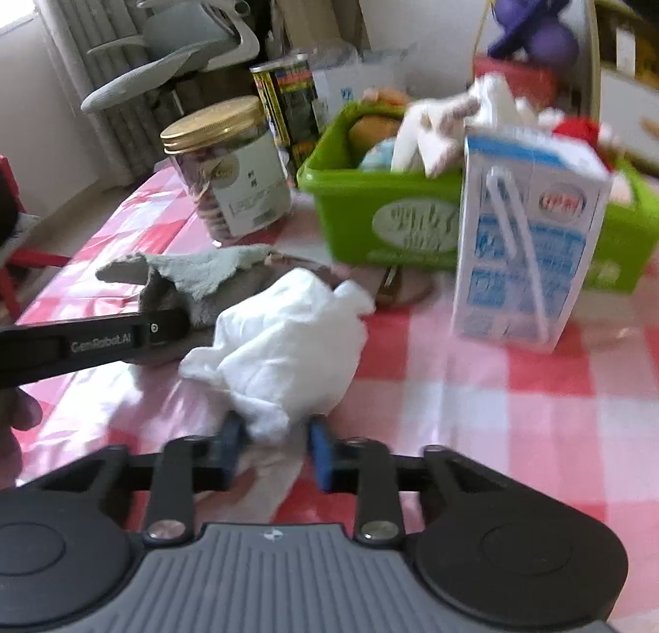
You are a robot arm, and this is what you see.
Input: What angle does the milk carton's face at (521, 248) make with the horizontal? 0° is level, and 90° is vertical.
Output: 88°
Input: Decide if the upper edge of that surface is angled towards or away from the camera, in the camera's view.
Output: towards the camera
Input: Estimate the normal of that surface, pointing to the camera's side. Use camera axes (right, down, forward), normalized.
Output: [-0.30, 0.70, -0.64]
